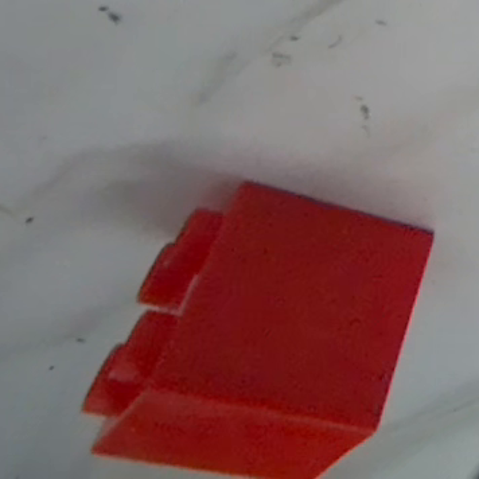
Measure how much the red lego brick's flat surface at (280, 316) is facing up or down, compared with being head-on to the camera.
up by 11 degrees
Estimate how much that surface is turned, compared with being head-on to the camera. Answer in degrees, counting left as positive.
-14
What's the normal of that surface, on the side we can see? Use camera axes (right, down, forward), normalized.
[0.21, -0.24, -0.95]
